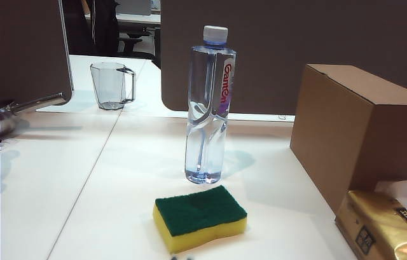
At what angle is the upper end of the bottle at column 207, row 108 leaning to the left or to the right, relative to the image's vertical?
3 degrees right

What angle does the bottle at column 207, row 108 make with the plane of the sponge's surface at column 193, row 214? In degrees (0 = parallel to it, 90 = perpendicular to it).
86 degrees

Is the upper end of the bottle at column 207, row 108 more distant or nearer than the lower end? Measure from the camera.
nearer

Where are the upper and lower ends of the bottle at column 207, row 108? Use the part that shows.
column 212, row 26 and column 203, row 183

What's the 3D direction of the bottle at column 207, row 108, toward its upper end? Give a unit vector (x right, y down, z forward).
[0.05, -0.91, -0.42]

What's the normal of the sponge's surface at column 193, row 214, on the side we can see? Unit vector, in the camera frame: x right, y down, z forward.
[0.12, -0.90, -0.42]

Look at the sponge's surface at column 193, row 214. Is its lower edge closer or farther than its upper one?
closer

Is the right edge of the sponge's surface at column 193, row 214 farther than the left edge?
yes

